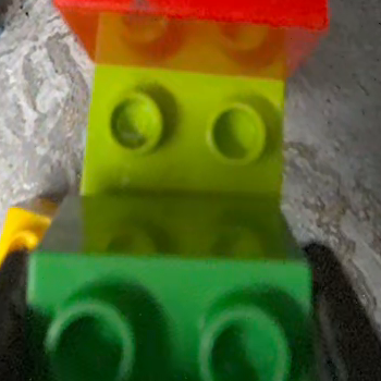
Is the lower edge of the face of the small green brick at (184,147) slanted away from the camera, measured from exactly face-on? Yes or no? Yes
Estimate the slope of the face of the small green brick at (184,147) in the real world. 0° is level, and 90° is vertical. 9°
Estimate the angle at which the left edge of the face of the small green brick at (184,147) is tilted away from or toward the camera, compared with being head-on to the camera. 3° away
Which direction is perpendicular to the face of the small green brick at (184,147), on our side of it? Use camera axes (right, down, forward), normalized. x=-0.04, y=0.22, z=-0.98
